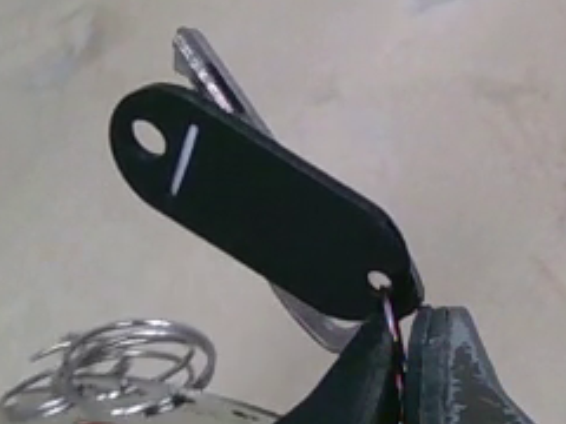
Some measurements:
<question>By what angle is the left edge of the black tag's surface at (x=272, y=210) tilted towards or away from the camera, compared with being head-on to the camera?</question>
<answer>13° away from the camera.</answer>
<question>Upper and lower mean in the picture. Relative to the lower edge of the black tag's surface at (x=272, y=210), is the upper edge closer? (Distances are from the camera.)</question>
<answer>Yes.</answer>
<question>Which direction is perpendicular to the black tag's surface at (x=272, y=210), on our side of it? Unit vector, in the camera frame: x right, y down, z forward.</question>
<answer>x=-0.20, y=0.18, z=-0.96</answer>
